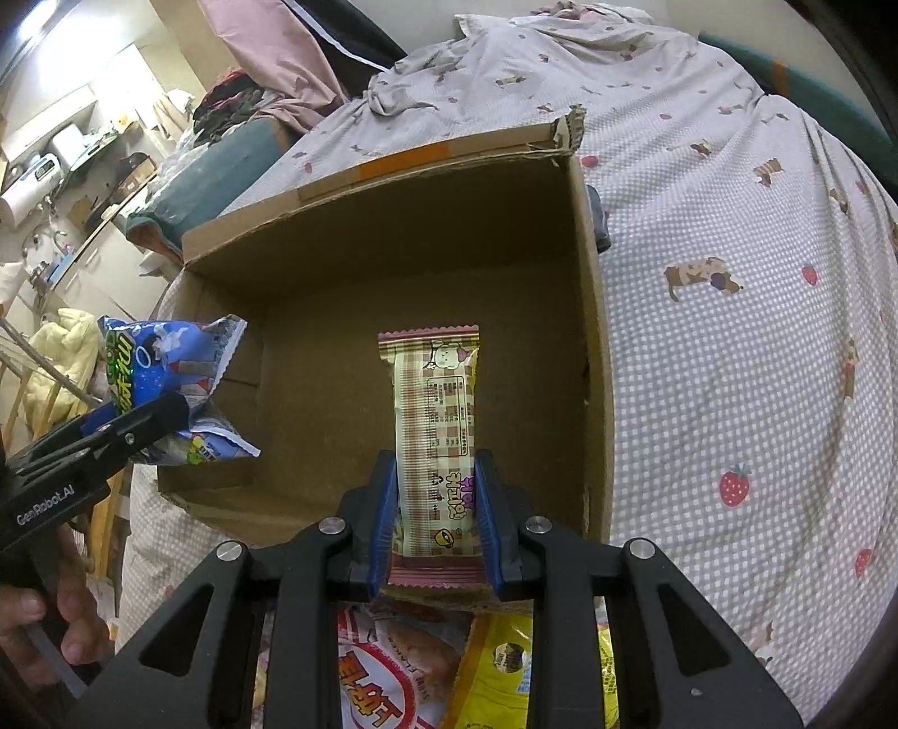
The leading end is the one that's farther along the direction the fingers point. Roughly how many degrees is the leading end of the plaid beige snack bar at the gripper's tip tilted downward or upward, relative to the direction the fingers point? 57° upward
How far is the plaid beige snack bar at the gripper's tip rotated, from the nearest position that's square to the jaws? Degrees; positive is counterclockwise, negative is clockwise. 2
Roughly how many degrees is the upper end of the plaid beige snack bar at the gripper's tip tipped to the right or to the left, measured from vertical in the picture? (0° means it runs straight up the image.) 2° to the left
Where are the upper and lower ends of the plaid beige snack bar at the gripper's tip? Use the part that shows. (x=432, y=327) and (x=438, y=558)
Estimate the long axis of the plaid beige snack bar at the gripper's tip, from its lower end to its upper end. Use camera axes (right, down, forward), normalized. x=-0.04, y=-0.94, z=0.33
